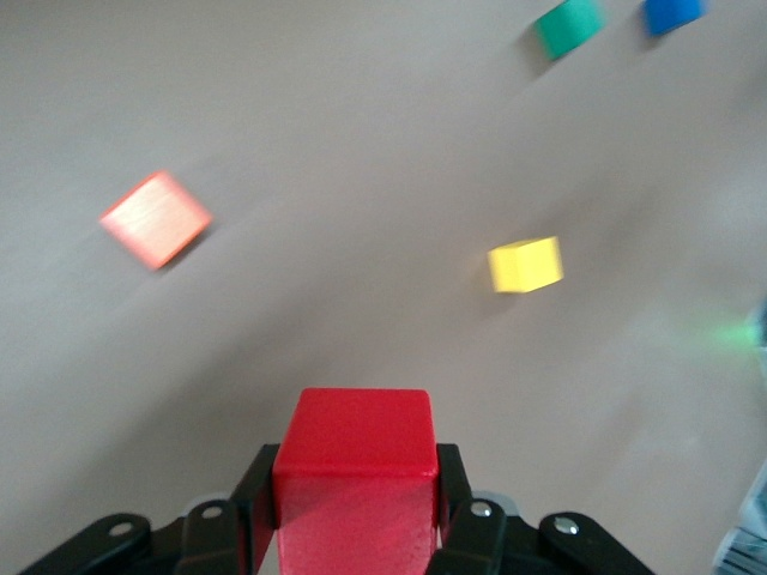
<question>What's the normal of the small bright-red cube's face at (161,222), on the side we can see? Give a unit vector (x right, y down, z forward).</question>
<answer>(0.39, 0.06, -0.92)</answer>
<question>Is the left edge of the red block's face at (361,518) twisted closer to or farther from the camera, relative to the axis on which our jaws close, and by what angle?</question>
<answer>farther from the camera by 1°</answer>
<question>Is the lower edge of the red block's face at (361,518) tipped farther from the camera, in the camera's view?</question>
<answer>yes</answer>
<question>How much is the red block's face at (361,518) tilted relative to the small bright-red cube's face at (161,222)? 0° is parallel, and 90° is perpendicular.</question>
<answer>26°</answer>
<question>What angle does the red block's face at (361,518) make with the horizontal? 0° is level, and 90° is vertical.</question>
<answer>30°</answer>
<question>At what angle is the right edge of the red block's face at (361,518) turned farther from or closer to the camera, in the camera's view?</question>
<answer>closer to the camera by 5°</answer>
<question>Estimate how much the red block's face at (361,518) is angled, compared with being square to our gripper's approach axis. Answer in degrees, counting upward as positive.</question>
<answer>-8</answer>
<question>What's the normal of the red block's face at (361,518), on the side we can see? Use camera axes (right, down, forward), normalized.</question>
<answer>(-0.02, 0.22, -0.98)</answer>
